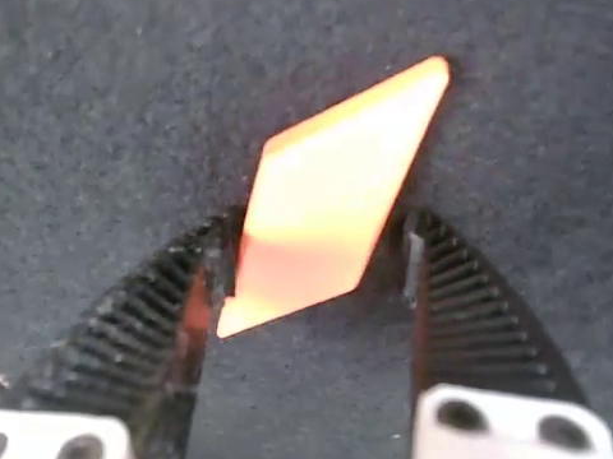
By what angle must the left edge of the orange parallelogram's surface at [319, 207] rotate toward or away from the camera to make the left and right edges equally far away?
0°
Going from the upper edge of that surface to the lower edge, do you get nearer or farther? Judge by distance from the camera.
Farther
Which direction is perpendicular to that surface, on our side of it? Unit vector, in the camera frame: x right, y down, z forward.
[-0.02, 0.63, -0.78]
